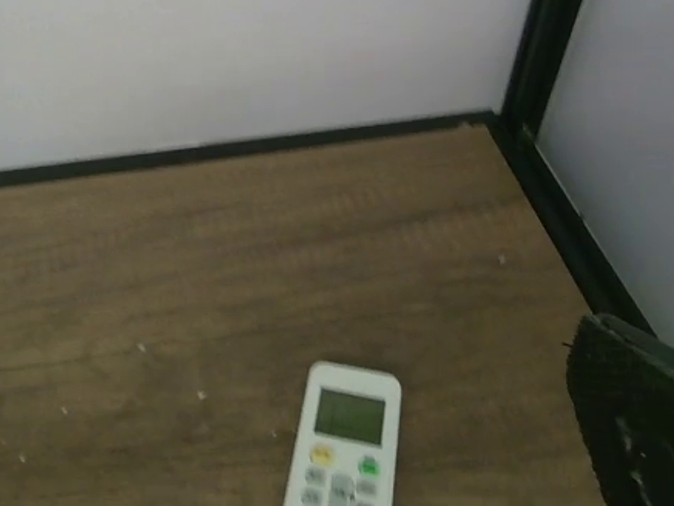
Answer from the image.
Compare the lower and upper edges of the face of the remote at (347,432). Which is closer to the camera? Lower.
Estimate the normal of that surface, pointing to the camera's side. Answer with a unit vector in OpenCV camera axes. [0.02, -0.65, -0.76]
